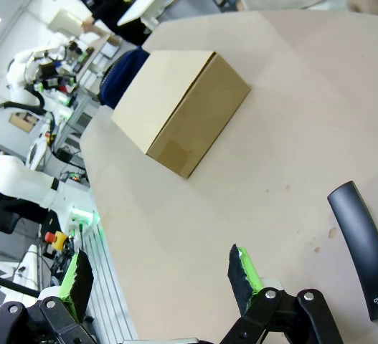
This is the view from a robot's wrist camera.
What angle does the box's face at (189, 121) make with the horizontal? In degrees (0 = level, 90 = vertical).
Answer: 88 deg.
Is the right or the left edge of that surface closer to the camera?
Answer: Left.
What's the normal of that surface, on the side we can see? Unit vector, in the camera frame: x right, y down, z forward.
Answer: (0.41, 0.40, -0.82)
